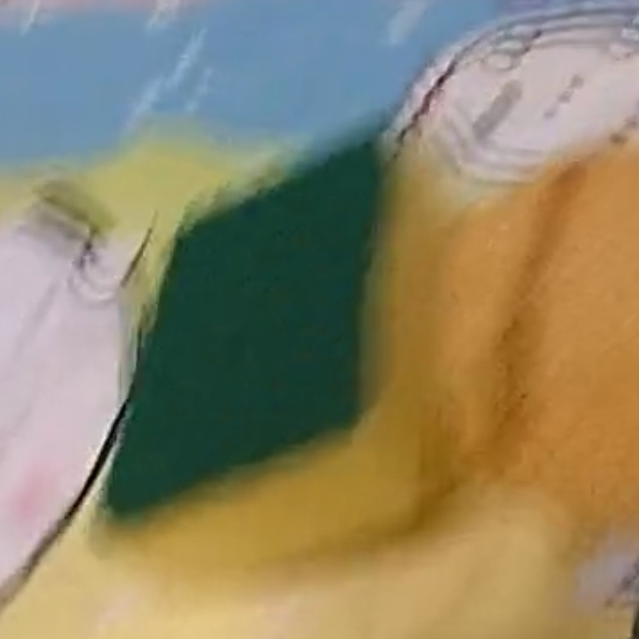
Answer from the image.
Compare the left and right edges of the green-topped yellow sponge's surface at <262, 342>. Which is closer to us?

right

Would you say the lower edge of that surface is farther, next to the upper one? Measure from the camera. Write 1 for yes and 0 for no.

0

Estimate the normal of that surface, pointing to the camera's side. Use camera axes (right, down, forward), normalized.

[-0.50, -0.65, -0.57]

